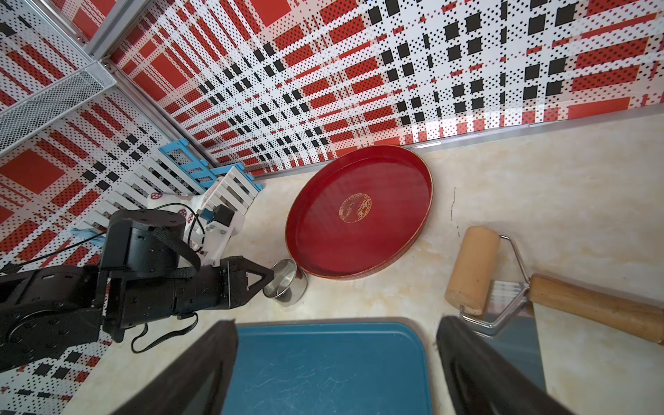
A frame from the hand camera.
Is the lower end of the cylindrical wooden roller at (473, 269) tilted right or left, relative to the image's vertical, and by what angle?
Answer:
14° left
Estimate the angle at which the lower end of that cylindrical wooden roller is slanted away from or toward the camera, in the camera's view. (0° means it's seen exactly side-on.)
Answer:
25° toward
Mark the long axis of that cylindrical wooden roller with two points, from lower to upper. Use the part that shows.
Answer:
(463, 312) and (483, 227)
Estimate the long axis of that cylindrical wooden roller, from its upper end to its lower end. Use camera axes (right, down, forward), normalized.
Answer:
x=-0.48, y=0.78, z=-0.40
